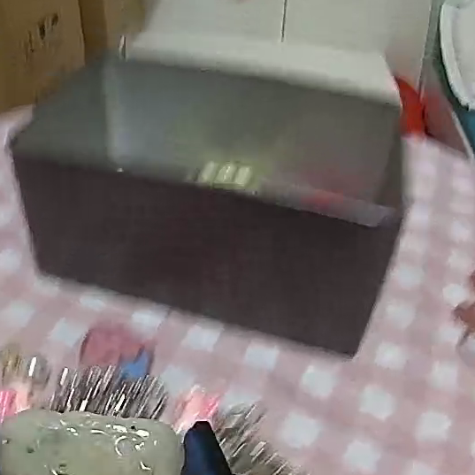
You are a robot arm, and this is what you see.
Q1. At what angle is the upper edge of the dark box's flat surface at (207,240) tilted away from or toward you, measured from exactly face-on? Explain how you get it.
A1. Normal (right, down, forward): (-0.24, 0.62, -0.75)
Result: 40 deg toward

